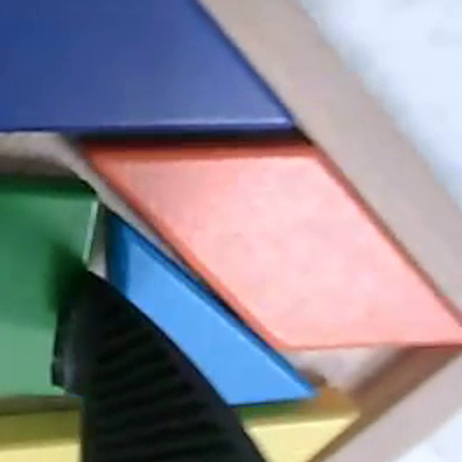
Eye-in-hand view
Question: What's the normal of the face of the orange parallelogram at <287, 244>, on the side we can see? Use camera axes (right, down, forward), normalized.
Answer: [0.29, 0.53, -0.80]

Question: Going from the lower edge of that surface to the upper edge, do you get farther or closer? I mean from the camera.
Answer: closer

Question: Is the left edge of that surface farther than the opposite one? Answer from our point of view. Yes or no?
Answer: no

